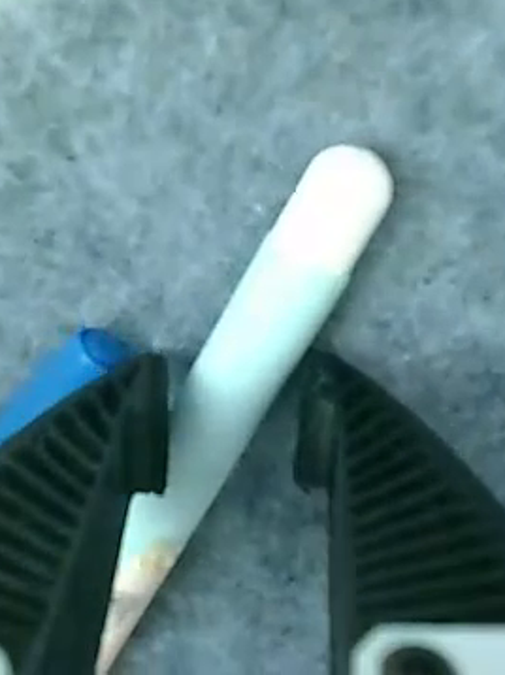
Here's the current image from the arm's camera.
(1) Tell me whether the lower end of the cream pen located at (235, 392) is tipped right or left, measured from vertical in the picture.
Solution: left
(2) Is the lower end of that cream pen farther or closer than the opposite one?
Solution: farther
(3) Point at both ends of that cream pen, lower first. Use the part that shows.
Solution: (92, 671) and (361, 145)
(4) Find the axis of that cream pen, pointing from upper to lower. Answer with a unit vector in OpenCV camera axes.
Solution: [-0.42, 0.82, 0.38]
